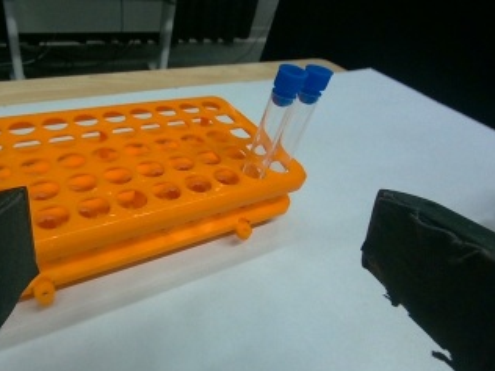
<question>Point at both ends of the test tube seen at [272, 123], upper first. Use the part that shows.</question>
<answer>[294, 65] and [252, 177]</answer>
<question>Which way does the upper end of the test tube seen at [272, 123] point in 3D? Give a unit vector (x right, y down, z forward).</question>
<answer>x=0.26, y=-0.70, z=-0.66</answer>
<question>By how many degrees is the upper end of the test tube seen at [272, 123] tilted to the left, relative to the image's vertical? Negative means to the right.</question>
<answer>-21</answer>
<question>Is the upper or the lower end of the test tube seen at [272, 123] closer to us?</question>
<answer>The upper end.</answer>
